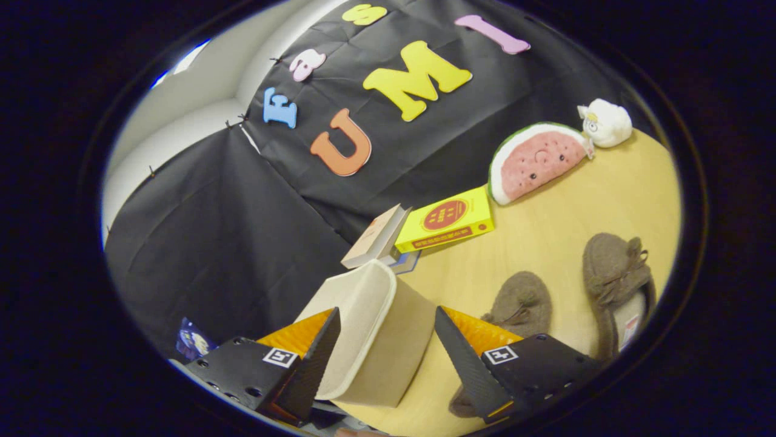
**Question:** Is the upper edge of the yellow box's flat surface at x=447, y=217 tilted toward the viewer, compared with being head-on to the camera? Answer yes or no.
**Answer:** No

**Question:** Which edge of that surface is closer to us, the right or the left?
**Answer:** The right edge

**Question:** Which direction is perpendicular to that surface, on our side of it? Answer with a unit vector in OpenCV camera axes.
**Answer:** (-0.56, -0.75, -0.36)

